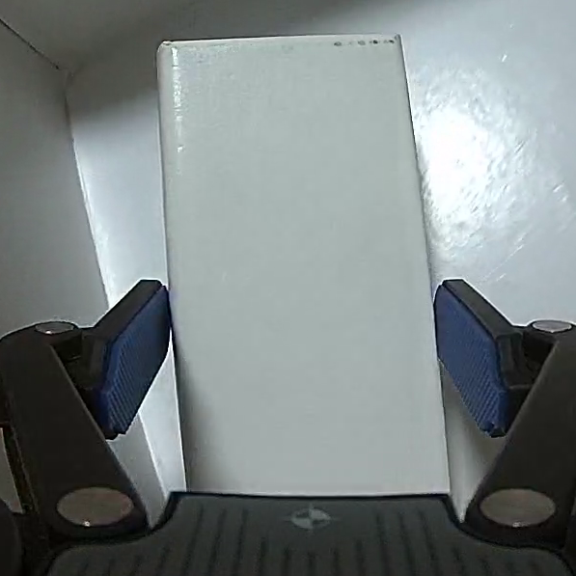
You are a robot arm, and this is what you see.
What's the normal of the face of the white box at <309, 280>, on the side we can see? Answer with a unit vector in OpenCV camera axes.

(0.05, -0.06, -1.00)

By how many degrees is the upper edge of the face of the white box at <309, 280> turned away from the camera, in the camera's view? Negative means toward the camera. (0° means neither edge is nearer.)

4

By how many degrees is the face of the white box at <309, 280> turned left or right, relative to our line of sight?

5° right.

